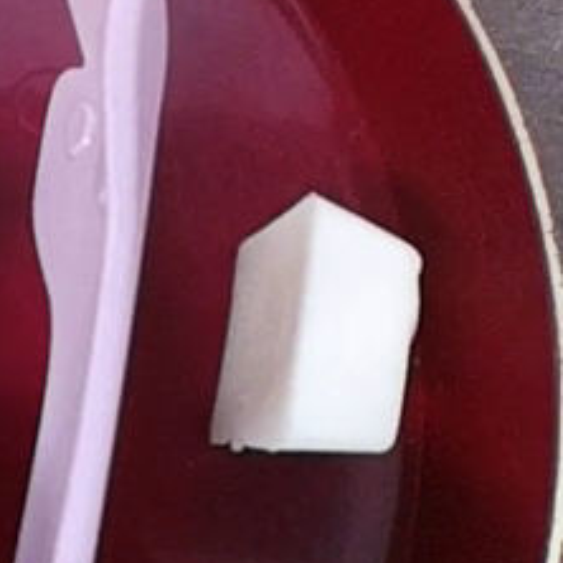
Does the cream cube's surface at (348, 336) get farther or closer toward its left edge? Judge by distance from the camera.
Closer.
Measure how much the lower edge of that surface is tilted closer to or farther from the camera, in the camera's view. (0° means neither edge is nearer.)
7 degrees closer.
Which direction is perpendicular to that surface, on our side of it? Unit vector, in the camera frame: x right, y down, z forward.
x=0.44, y=-0.16, z=-0.88
